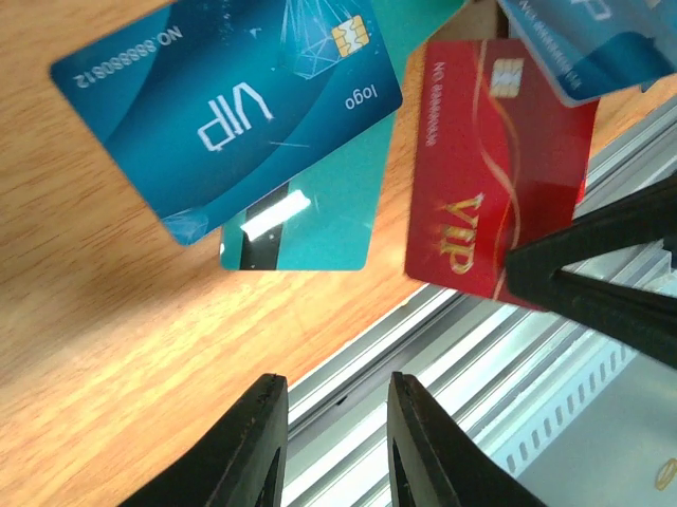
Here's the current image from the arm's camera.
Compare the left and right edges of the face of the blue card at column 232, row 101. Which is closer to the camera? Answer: the left edge
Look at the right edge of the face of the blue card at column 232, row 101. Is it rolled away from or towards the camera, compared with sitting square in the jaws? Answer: away from the camera
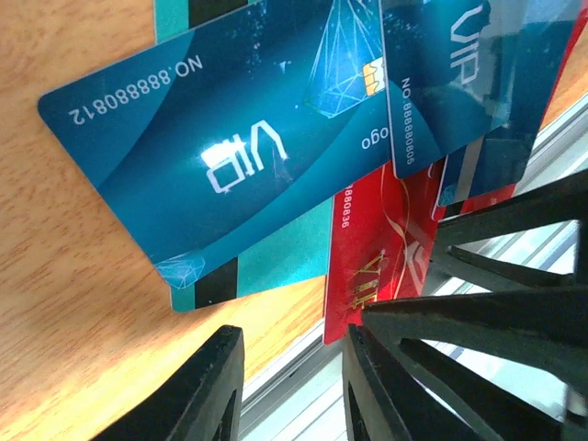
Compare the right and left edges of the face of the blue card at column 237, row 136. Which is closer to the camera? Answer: the left edge
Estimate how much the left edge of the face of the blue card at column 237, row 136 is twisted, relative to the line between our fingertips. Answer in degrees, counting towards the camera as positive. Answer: 30
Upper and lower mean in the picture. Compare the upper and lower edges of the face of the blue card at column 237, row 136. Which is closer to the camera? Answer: the upper edge
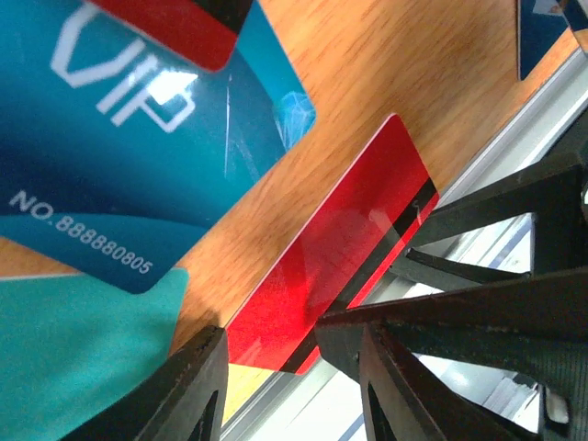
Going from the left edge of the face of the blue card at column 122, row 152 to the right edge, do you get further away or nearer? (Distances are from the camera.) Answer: further away
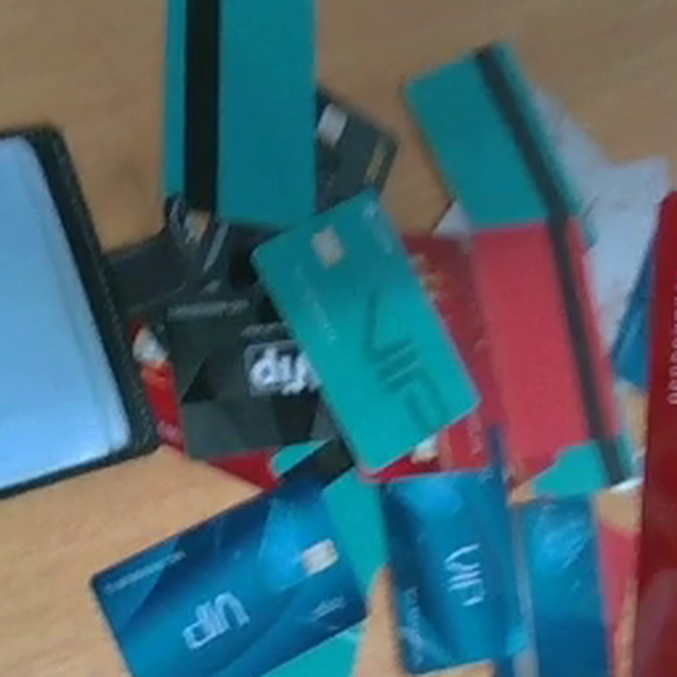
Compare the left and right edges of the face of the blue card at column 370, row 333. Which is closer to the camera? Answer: the left edge
